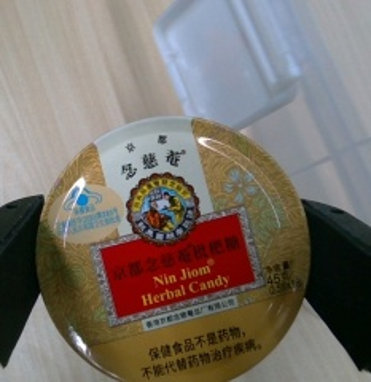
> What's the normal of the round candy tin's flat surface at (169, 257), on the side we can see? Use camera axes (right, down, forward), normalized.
(0.16, -0.03, -0.99)
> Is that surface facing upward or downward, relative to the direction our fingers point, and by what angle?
20° up
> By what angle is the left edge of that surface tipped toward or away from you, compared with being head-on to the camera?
7° toward
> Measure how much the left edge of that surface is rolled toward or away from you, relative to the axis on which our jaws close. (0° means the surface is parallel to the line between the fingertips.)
0°
